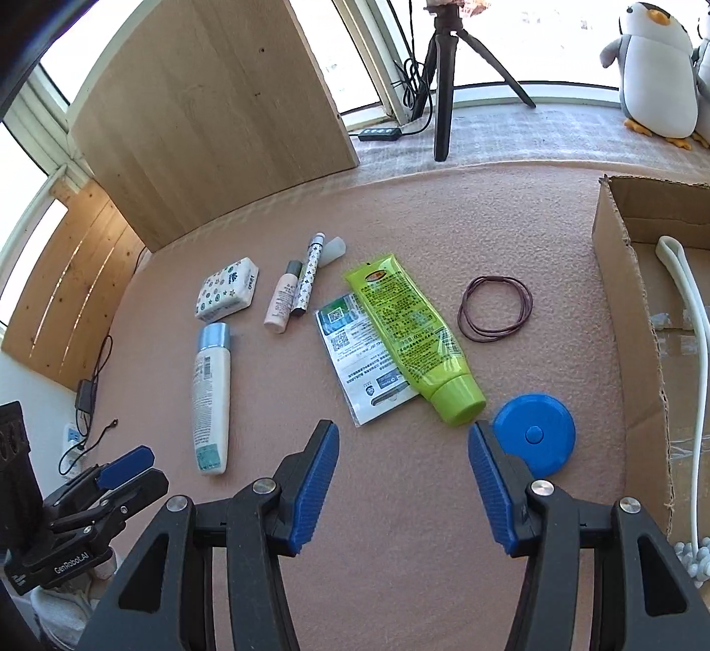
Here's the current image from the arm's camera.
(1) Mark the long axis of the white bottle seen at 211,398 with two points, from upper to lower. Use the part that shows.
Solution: 216,322 and 213,474
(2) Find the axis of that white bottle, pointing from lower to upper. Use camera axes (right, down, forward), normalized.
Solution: x=-0.12, y=-0.86, z=0.50
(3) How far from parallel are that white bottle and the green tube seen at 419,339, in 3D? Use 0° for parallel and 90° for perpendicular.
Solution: 20 deg.
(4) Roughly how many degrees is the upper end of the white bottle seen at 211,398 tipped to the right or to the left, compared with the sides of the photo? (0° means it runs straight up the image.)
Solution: To the right by 1 deg.
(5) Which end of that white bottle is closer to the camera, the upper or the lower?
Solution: The lower end.
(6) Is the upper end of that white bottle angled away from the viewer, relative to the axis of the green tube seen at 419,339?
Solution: No.
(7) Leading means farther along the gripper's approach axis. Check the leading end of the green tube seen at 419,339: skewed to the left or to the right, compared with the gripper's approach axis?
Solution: To the left.
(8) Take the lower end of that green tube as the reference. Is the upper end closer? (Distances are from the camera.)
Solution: No.
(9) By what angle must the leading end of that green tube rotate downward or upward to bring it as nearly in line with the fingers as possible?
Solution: Turn it downward by 34 deg.
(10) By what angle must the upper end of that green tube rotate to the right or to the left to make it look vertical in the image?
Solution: Turn it to the right by 33 deg.
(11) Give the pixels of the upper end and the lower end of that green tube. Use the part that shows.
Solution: 366,259 and 470,421
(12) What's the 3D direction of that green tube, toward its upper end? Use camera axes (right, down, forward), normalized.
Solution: x=-0.30, y=-0.65, z=0.70
